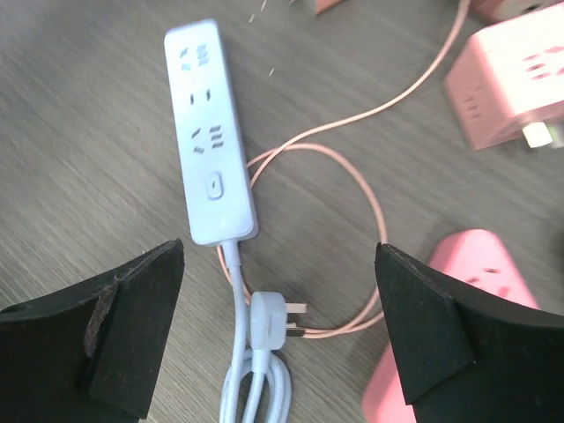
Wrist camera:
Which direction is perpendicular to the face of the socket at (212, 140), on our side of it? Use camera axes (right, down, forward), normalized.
[-0.13, -0.21, -0.97]

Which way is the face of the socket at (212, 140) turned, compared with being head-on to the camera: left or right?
left

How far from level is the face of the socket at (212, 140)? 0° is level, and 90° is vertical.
1 degree

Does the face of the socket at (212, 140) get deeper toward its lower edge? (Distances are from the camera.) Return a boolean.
false

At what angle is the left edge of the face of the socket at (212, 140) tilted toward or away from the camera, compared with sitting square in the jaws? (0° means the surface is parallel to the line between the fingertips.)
7 degrees away

